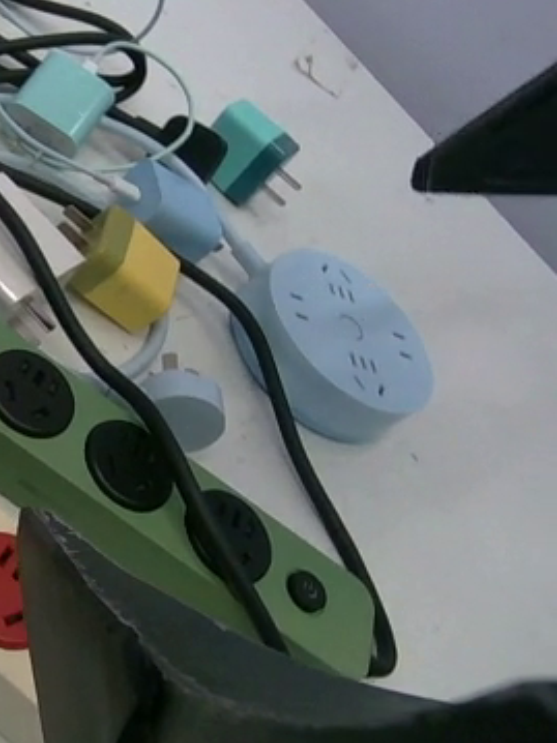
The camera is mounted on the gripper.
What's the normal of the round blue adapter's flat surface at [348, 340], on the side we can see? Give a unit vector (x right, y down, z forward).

x=0.64, y=-0.54, z=-0.54

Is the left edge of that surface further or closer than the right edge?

Closer.

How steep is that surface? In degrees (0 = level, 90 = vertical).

1°.

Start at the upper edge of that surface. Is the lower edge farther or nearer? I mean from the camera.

Nearer.

